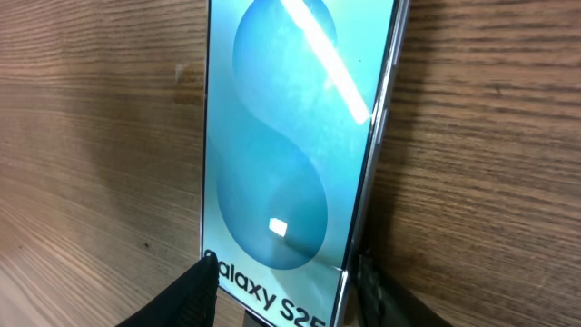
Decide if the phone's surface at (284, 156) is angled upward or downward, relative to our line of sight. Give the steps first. Normal (right, down, forward): (-0.53, 0.20, -0.82)
Result: Down
